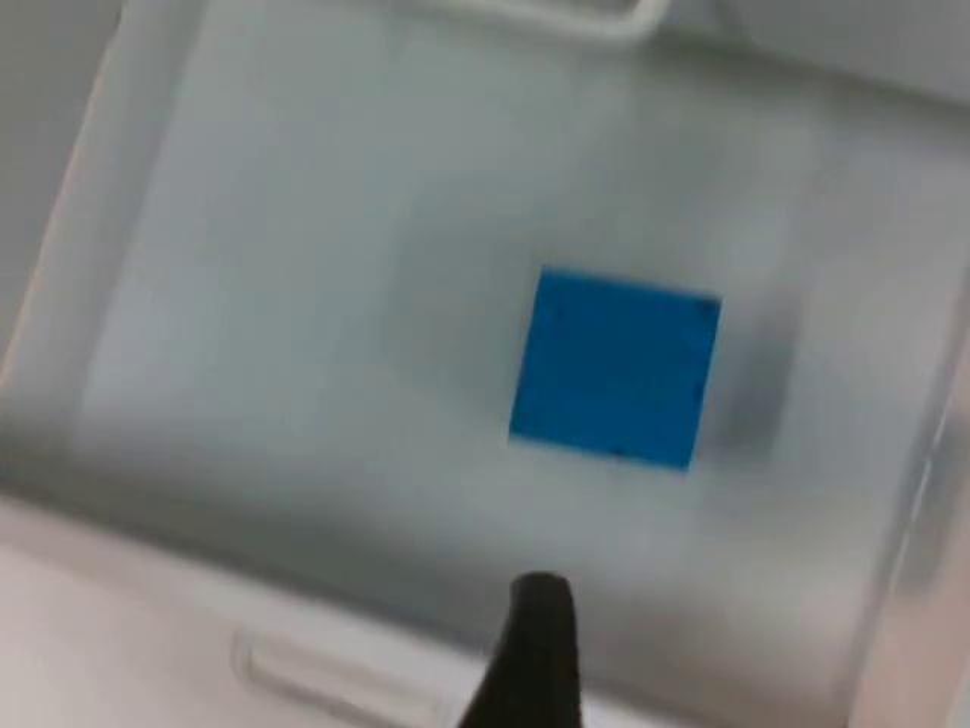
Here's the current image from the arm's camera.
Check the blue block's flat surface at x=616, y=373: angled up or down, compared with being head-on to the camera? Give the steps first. Normal (right, down, forward): x=-0.11, y=-0.18, z=-0.98
Result: up
